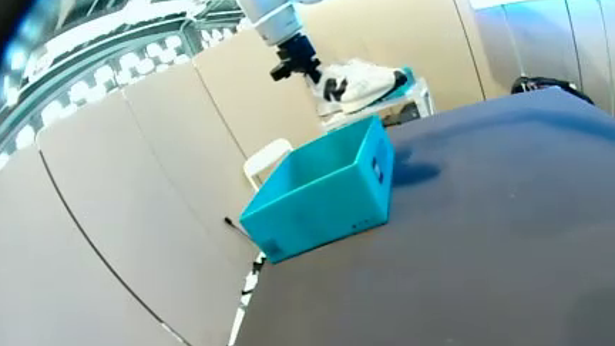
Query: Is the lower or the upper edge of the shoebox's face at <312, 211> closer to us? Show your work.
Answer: Normal (right, down, forward): [-0.24, 0.46, -0.86]
Result: The upper edge
